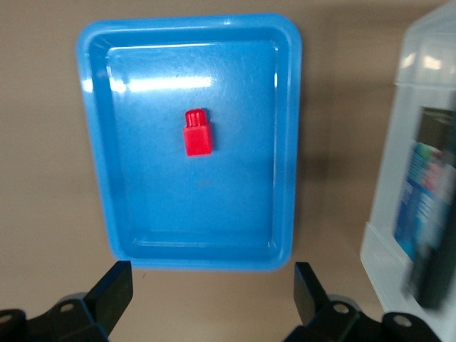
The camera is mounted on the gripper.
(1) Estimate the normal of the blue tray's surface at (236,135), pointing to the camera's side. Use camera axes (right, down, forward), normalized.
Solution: x=-0.06, y=0.29, z=-0.96
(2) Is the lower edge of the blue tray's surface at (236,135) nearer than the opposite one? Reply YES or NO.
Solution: NO
